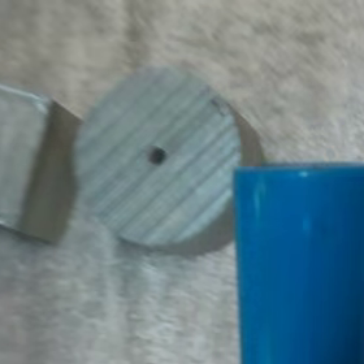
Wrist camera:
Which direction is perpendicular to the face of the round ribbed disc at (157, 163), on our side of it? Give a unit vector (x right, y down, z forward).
x=-0.34, y=-0.15, z=-0.93

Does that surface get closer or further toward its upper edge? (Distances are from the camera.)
Further.

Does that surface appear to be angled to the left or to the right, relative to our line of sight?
Left.

